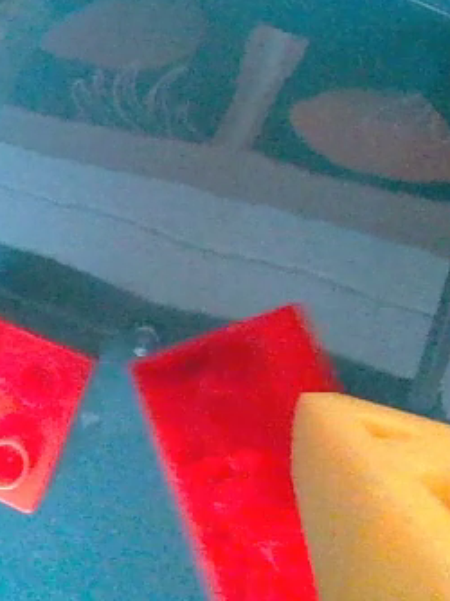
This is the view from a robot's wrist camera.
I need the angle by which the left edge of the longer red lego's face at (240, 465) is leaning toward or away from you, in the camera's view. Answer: Toward by 2°
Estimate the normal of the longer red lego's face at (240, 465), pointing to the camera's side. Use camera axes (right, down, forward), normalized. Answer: (0.02, -0.11, -0.99)
